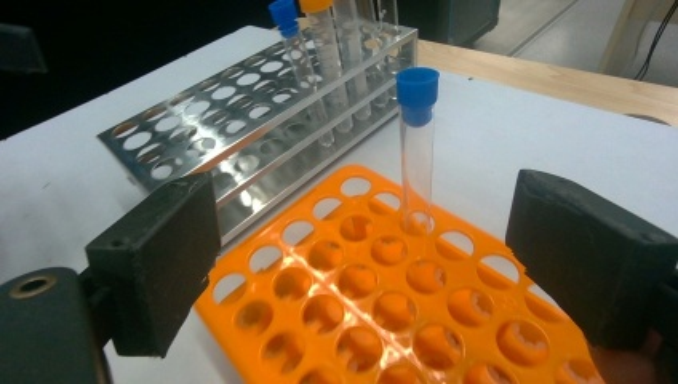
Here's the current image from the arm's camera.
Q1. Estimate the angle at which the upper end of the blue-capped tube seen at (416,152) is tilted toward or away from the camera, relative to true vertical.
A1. away by 2°

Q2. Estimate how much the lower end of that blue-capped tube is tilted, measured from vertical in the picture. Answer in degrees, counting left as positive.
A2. -1

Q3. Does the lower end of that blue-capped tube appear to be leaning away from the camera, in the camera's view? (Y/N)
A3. Y

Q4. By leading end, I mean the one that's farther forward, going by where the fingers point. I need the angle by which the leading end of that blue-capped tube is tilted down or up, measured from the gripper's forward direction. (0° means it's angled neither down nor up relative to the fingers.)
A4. down by 64°

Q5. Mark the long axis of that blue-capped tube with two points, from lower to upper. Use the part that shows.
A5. (417,234) and (415,67)

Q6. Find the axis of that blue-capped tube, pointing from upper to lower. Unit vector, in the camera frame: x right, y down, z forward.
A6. x=0.16, y=0.72, z=0.68

